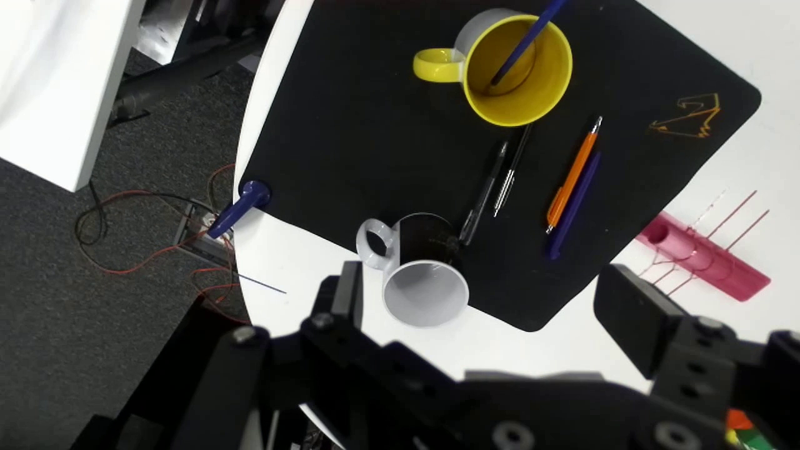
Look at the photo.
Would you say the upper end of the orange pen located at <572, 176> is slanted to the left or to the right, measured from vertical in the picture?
to the right
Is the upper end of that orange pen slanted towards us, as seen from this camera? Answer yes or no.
yes
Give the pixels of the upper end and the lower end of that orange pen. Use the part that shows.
<602, 116> and <545, 232>
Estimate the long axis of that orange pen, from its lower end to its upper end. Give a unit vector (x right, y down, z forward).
x=0.26, y=-0.85, z=-0.46
